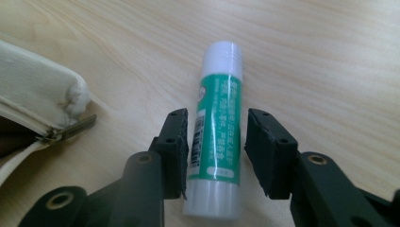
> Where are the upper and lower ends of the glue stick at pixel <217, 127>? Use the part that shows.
<222, 41> and <212, 218>
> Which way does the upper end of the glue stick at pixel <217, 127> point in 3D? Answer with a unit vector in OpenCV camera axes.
x=0.09, y=-0.88, z=0.46
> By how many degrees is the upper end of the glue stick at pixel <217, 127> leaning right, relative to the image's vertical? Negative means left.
3
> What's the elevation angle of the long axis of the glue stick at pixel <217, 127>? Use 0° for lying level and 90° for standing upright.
1°
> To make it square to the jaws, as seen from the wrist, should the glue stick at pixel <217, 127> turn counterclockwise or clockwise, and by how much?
turn it 7° counterclockwise
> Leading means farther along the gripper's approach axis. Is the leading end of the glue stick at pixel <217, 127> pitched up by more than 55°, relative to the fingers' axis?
no
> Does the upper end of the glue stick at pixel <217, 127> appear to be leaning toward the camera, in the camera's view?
no
